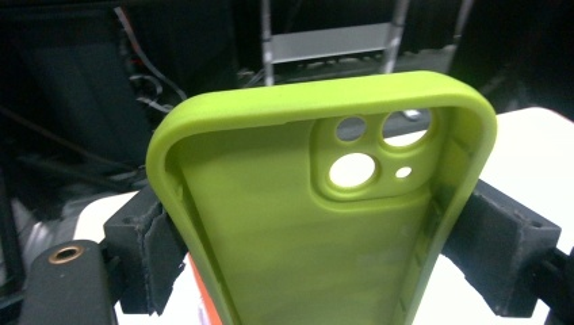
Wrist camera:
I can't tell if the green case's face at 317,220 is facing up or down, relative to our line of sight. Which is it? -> down
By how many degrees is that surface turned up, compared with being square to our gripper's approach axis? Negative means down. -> -14
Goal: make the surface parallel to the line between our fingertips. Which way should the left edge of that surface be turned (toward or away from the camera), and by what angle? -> turn it away from the camera by 4 degrees
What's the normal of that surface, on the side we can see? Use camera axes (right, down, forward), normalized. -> x=0.06, y=0.54, z=-0.84
